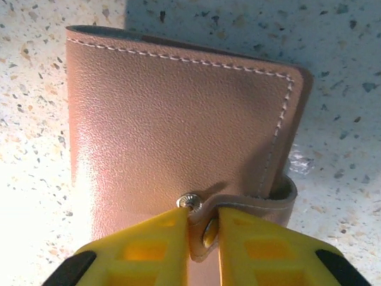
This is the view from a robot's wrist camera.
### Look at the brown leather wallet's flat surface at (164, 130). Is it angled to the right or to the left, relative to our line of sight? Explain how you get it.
Normal (right, down, forward): (-0.14, 0.47, -0.87)
Result: To the left

